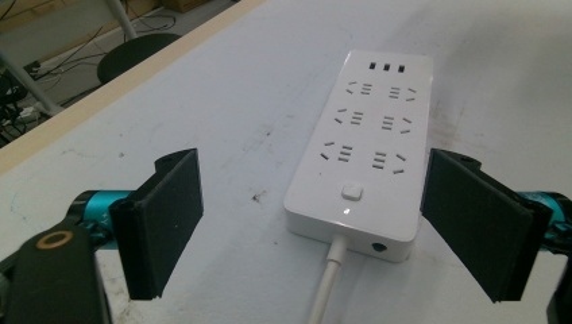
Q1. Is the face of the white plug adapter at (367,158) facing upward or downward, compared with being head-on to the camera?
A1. up

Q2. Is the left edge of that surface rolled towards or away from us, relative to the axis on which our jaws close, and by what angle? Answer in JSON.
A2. {"direction": "away", "degrees": 6}

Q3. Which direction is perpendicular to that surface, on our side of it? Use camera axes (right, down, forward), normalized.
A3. [-0.10, -0.66, -0.75]

